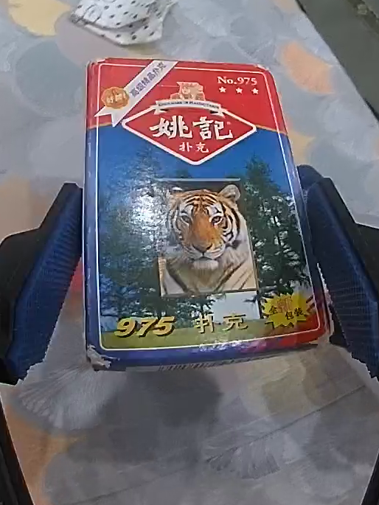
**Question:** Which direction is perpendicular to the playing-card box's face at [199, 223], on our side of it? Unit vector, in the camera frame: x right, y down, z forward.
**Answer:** x=0.14, y=-0.29, z=-0.95

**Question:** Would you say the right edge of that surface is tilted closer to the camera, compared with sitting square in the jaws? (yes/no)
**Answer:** no

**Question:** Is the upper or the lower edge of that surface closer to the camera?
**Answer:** lower

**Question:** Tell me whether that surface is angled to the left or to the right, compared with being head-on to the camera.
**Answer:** right

